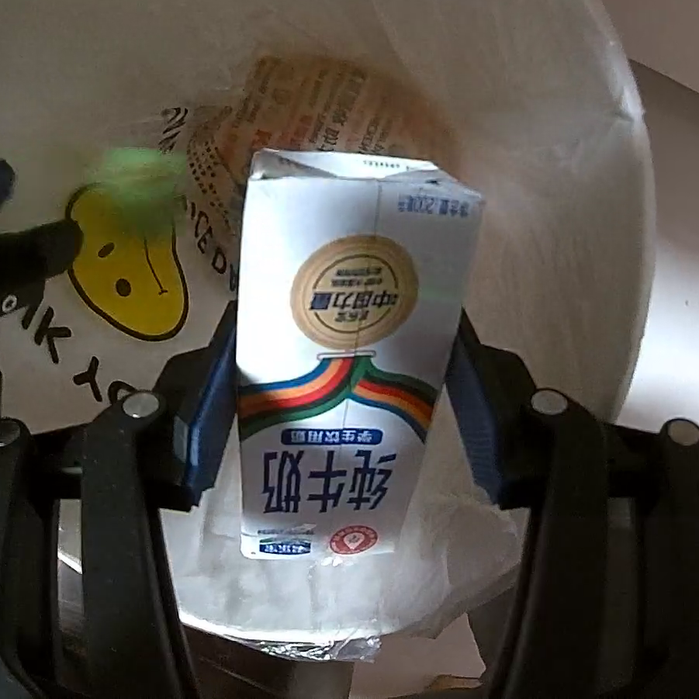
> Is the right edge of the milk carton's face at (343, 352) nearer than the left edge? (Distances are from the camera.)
no
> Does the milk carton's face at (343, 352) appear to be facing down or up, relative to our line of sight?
down
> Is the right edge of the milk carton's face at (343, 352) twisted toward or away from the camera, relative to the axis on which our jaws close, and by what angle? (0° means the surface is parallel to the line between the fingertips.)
7 degrees away
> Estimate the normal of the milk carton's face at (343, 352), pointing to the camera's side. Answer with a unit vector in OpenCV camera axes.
[0.14, 0.50, -0.86]
